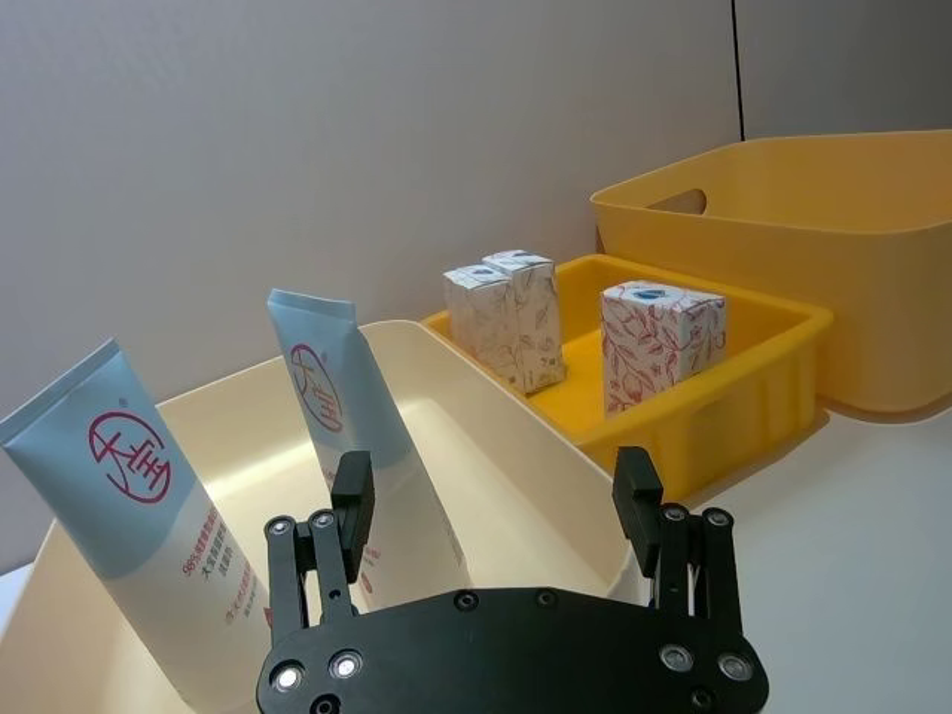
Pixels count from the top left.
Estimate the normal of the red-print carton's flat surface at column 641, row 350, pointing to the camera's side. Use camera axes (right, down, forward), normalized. x=-0.84, y=0.36, z=-0.41
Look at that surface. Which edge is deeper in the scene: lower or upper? lower
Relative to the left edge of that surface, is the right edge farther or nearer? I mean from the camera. nearer
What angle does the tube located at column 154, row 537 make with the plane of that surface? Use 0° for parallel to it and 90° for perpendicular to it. 5°
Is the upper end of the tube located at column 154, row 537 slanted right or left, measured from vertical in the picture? left
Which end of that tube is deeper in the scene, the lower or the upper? lower
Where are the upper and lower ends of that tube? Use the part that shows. column 50, row 365 and column 259, row 706
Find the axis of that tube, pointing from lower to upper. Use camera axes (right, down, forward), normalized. x=-0.34, y=-0.90, z=-0.27
